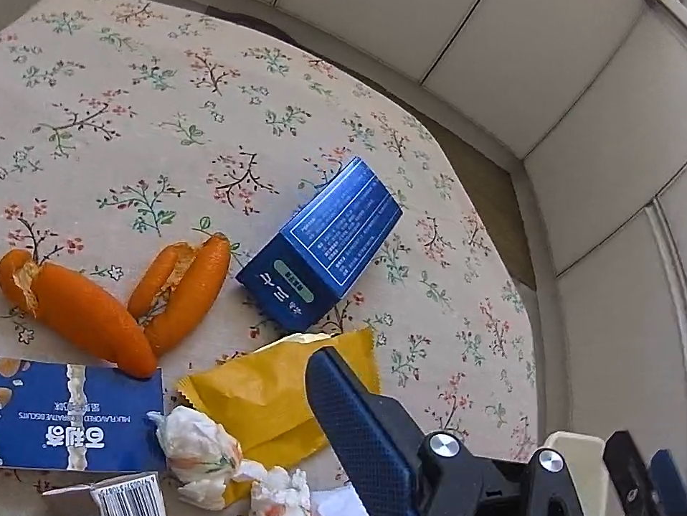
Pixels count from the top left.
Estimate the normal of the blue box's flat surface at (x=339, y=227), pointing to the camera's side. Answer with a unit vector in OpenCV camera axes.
[0.55, -0.42, -0.72]
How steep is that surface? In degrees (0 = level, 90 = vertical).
3 degrees
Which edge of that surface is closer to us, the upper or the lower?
lower
